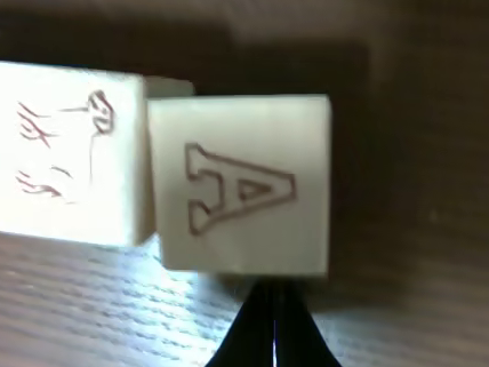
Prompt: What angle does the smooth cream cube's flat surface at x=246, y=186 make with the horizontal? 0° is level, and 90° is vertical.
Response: 2°.

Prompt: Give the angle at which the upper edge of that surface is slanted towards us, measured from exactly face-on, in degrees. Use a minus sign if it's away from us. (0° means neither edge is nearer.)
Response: 15

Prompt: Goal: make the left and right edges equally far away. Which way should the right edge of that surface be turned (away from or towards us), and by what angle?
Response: Turn it 7° away from us.

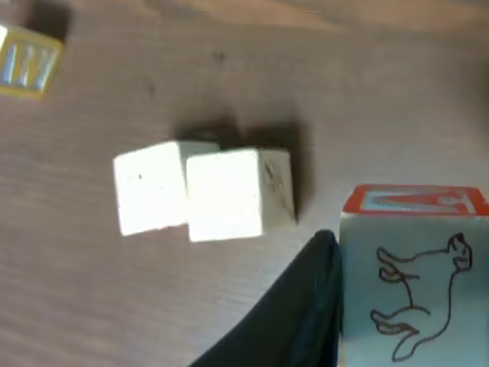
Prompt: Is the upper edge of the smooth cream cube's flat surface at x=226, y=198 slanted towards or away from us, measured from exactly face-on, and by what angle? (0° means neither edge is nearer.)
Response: 3° towards us.

